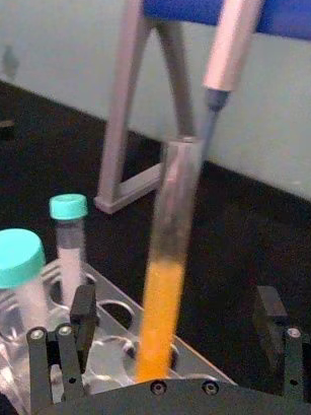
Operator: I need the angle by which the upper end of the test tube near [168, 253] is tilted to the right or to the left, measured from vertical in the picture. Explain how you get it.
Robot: Ends: upper [184, 136]; lower [149, 384]
Result: 8 degrees right.
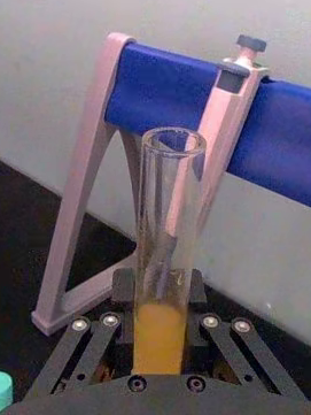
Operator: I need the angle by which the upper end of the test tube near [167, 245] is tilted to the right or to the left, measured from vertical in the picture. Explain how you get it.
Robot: Ends: upper [179, 127]; lower [155, 375]
Result: 6 degrees right.
